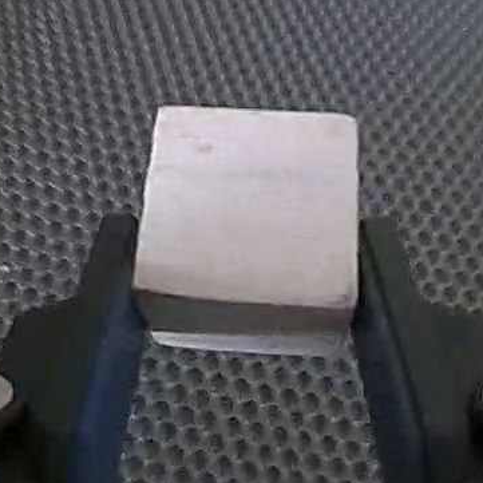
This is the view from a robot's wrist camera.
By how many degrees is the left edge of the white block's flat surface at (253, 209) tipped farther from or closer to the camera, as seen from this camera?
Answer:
Farther by 1 degree
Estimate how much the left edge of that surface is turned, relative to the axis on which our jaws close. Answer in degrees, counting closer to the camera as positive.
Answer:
-1
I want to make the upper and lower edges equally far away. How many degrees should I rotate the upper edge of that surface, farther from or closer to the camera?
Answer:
Turn it closer to the camera by 33 degrees
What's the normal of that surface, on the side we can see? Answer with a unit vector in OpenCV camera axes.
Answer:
x=-0.03, y=-0.52, z=-0.86
